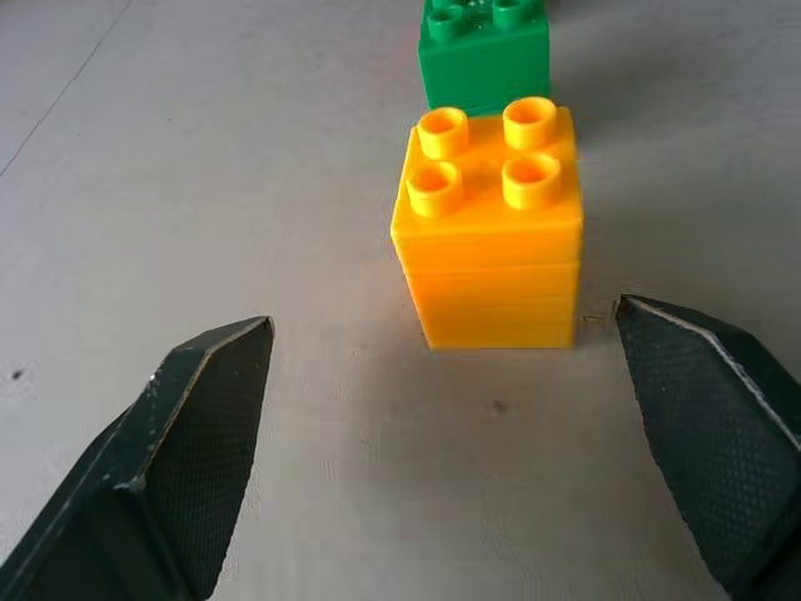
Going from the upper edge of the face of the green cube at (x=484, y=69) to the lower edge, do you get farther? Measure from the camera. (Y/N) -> Y
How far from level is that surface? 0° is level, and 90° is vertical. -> 82°.
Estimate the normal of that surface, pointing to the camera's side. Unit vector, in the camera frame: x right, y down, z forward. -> (-0.10, 0.74, -0.66)
